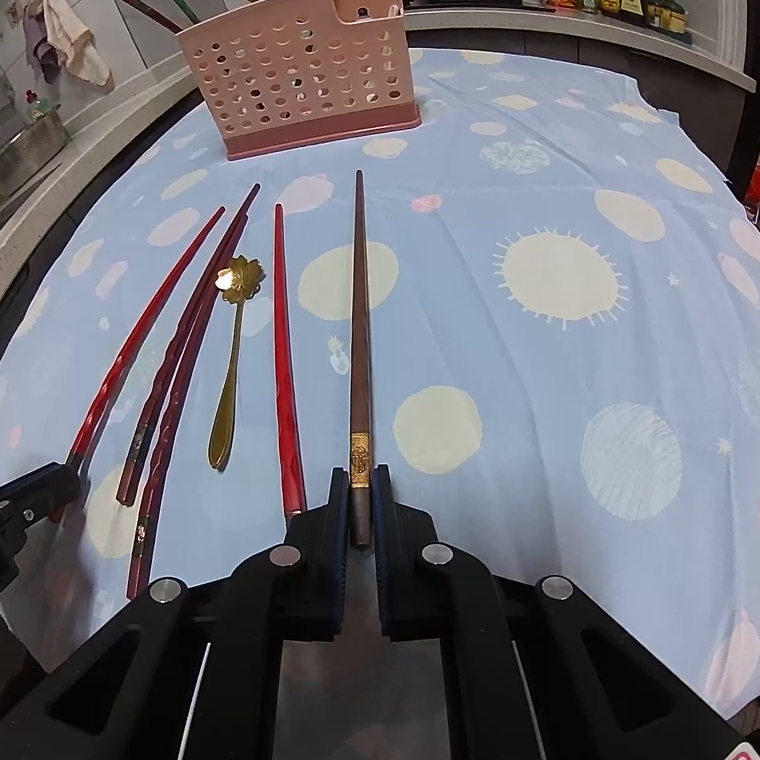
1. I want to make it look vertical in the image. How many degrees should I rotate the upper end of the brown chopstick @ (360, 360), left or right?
0 degrees
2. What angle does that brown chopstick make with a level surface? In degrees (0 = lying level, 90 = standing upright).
3 degrees
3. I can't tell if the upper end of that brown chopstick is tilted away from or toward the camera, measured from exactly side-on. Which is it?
Away from the camera
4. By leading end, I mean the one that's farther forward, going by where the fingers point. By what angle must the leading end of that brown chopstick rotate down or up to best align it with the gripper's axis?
Turn it 42 degrees down
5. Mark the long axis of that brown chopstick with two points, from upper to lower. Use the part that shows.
(359, 170) and (361, 551)
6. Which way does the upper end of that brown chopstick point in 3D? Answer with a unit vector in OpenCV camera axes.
(-0.03, -0.83, 0.56)
